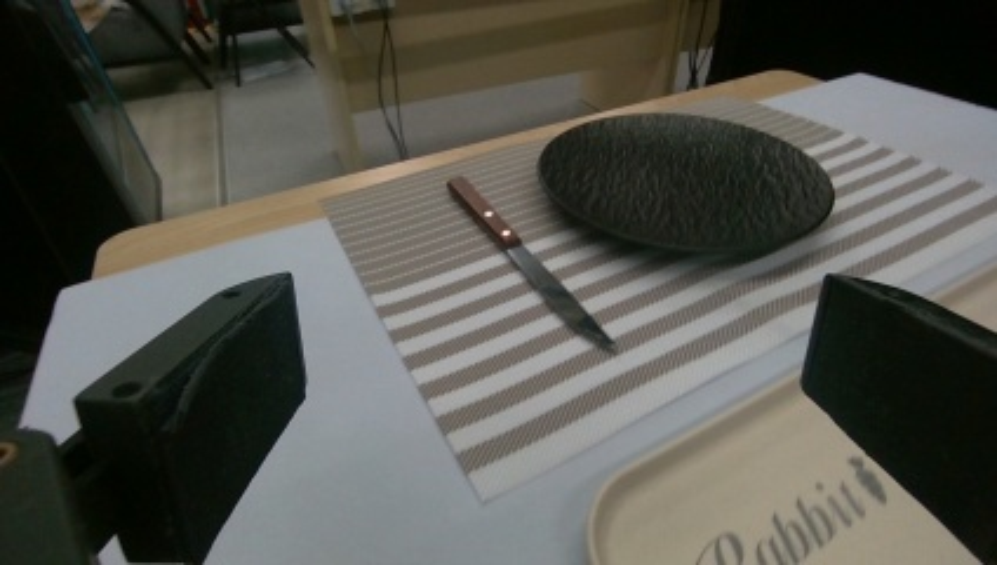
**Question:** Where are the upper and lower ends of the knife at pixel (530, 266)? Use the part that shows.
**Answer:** (452, 178) and (609, 354)

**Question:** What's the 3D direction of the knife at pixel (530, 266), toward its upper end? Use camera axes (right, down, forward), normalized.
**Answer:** (-0.47, -0.59, 0.66)

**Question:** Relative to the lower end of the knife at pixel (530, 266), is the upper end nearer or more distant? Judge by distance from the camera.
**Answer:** More distant.

